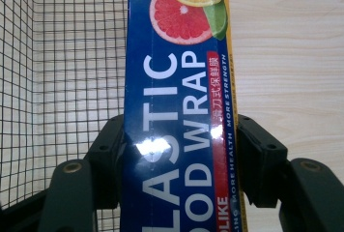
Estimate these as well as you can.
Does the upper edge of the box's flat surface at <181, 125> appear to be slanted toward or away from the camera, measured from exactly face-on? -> Away from the camera
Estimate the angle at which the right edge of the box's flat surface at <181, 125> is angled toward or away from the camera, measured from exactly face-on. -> 3 degrees away from the camera
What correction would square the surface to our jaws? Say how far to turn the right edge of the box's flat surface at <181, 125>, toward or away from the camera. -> Turn it 3 degrees away from the camera
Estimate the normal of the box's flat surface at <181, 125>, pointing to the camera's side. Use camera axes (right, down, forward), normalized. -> x=0.01, y=-0.21, z=-0.98
